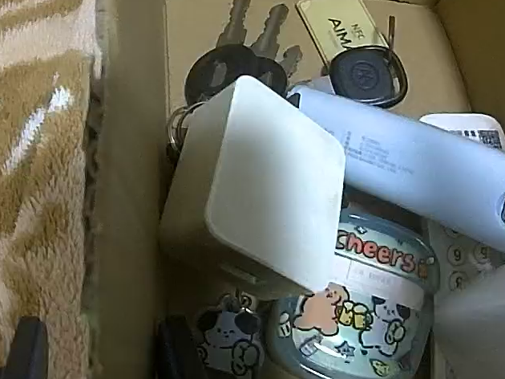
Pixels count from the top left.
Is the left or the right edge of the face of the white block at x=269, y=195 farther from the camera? right
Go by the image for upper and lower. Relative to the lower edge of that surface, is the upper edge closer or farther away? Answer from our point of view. farther away
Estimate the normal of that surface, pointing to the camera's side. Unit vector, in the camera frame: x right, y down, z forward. (0.59, -0.26, -0.77)
